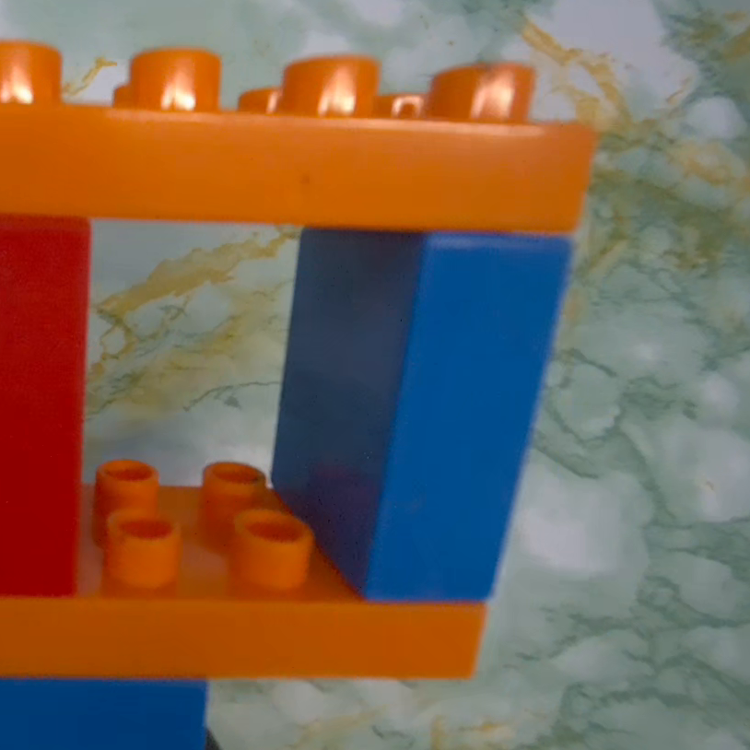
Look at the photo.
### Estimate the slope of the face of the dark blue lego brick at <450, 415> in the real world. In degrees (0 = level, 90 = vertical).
17 deg.

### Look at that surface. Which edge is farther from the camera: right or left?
The right edge.

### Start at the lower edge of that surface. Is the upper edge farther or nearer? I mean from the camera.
Nearer.

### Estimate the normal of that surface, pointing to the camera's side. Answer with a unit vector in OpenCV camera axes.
x=0.46, y=0.21, z=-0.86

